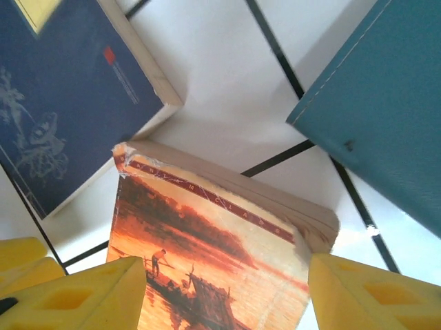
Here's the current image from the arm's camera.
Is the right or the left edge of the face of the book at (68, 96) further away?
left

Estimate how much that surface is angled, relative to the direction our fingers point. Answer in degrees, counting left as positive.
21

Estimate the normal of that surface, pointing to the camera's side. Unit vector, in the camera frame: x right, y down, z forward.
x=-0.36, y=0.22, z=-0.91

